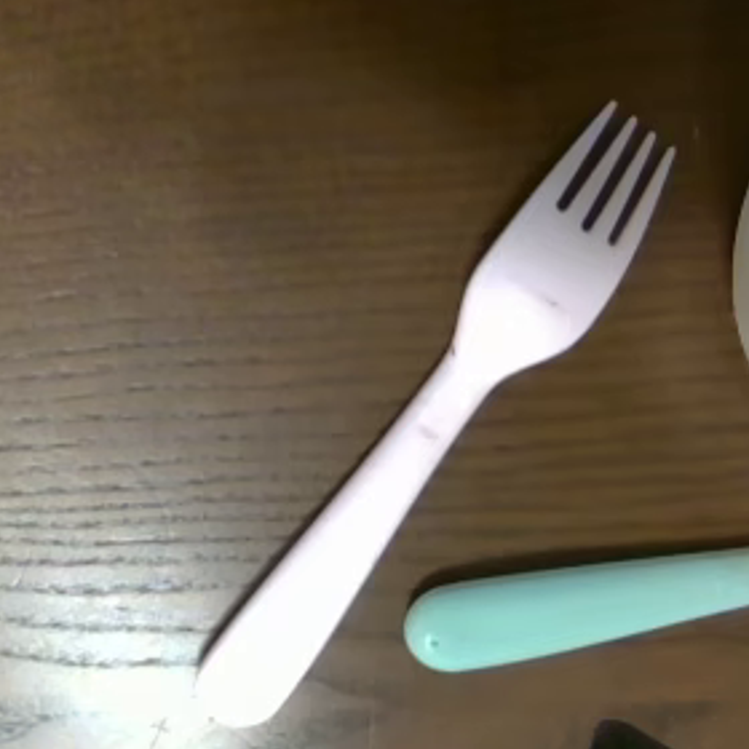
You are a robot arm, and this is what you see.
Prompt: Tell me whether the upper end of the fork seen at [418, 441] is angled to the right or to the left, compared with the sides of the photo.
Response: Right

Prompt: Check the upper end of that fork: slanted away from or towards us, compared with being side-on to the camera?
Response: Towards

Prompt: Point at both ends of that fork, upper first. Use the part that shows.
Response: [651, 126] and [213, 717]

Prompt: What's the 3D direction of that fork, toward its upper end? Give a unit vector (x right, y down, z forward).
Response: (0.56, -0.82, -0.16)

